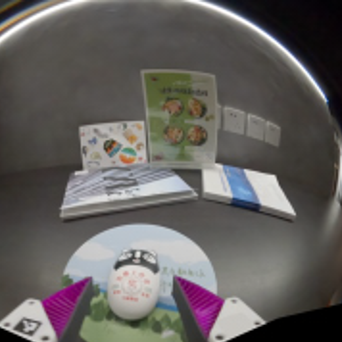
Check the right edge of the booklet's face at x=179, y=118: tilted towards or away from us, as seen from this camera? away from us
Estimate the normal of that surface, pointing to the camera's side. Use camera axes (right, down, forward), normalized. x=0.09, y=0.37, z=-0.92
